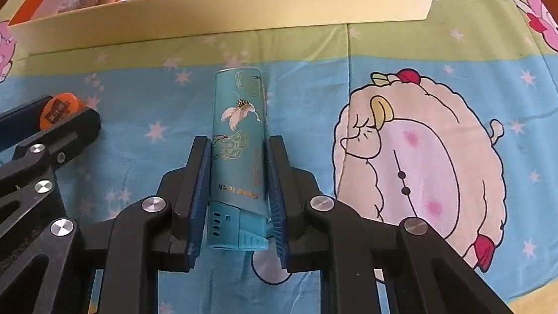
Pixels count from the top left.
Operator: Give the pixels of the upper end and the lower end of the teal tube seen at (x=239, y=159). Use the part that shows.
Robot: (x=238, y=67) and (x=240, y=250)
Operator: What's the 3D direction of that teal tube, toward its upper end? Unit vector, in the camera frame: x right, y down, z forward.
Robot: (-0.07, -0.92, 0.39)
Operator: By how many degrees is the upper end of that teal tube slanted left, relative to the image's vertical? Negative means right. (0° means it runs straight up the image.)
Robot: 0
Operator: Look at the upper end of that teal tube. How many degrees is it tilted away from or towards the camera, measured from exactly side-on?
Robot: Away from the camera by 25°
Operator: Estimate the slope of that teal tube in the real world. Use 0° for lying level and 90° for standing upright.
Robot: 0°
